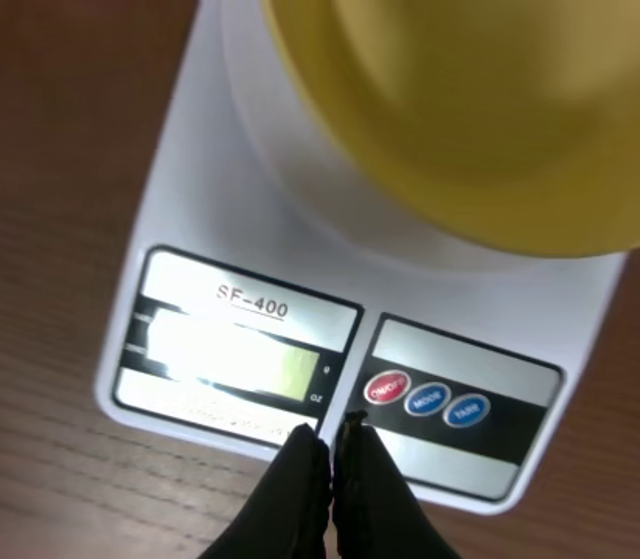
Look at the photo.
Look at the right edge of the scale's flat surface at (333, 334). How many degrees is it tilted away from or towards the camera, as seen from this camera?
5 degrees away from the camera
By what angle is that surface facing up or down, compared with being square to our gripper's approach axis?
13 degrees up
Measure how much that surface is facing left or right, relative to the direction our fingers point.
5 degrees right
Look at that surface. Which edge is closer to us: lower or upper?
the upper edge
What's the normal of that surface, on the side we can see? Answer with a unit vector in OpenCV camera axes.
(0.05, 0.22, -0.97)
